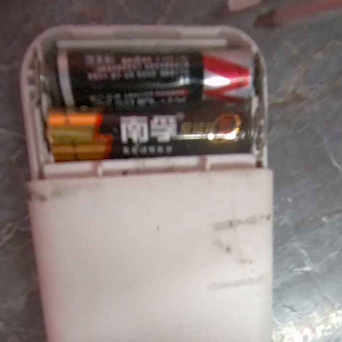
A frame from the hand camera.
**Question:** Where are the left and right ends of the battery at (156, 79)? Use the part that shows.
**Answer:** (58, 84) and (253, 74)

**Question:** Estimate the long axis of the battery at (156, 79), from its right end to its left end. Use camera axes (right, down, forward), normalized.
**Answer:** [-0.99, 0.07, -0.11]

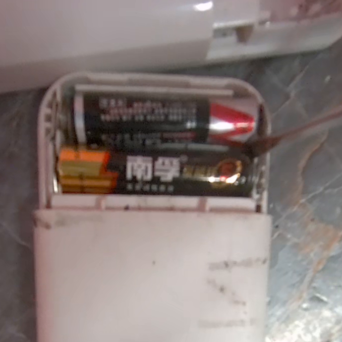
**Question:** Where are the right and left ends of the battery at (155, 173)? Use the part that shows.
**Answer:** (254, 176) and (57, 170)

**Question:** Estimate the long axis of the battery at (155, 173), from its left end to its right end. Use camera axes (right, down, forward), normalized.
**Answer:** [1.00, 0.04, 0.09]

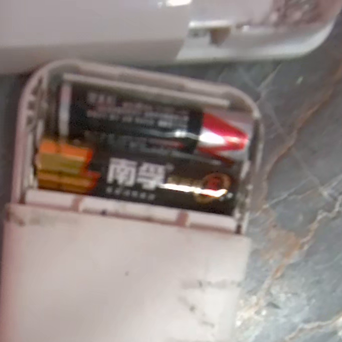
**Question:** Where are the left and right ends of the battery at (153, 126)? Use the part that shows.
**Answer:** (57, 110) and (253, 144)

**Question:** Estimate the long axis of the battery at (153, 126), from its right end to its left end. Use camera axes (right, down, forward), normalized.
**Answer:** [-0.96, -0.18, -0.23]

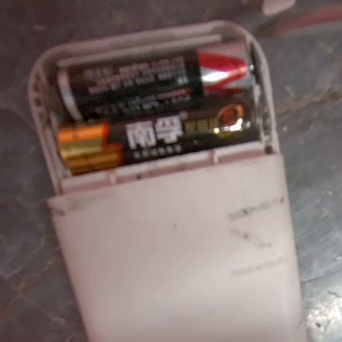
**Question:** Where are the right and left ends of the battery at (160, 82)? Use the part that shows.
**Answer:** (252, 61) and (63, 104)

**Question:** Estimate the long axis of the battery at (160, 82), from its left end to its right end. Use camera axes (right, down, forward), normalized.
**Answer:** [0.97, -0.25, -0.08]

